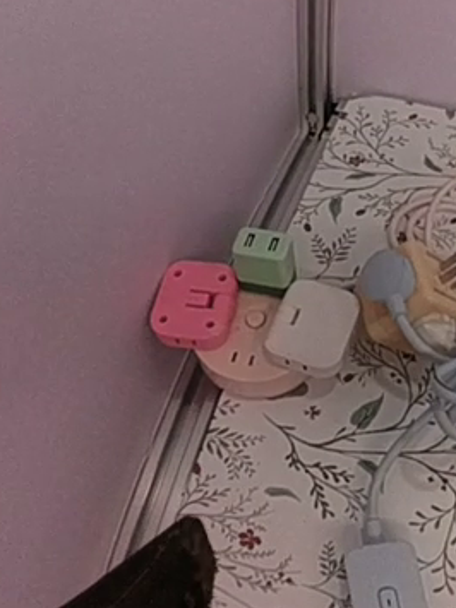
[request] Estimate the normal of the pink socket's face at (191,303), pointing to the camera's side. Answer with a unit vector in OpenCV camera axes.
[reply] [-0.12, -0.52, -0.85]
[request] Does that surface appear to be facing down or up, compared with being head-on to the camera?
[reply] Up.
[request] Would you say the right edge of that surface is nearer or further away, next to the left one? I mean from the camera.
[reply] Nearer.
